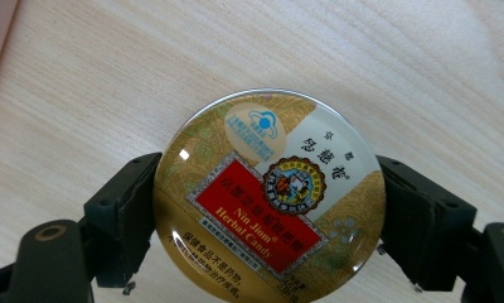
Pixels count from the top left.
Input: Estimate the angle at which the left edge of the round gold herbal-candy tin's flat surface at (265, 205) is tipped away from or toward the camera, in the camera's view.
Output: 3 deg toward
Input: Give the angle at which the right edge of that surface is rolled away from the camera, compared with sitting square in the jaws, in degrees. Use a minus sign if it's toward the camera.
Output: -3
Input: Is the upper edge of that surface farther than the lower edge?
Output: No
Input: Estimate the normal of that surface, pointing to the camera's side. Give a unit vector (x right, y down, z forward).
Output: x=0.01, y=0.21, z=-0.98
